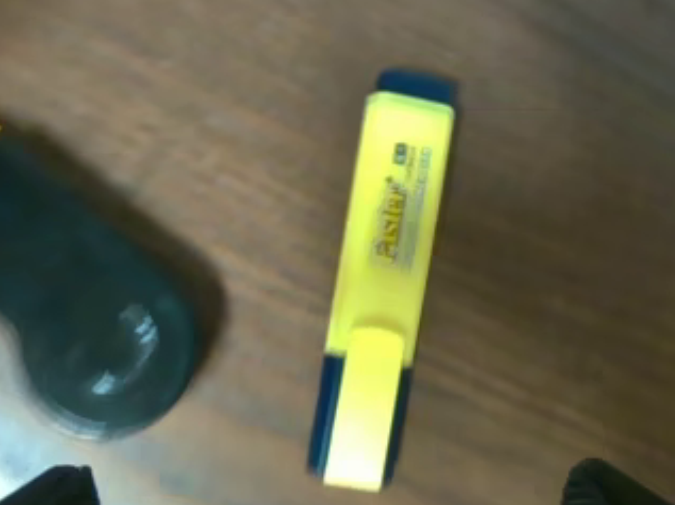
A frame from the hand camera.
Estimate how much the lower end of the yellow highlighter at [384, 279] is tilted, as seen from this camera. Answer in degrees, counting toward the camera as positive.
7
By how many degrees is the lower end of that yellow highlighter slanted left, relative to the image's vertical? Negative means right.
10
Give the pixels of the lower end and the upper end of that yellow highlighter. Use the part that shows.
[348, 487] and [420, 72]
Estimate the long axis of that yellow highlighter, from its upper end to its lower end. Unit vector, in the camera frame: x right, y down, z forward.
[-0.18, 0.97, -0.14]
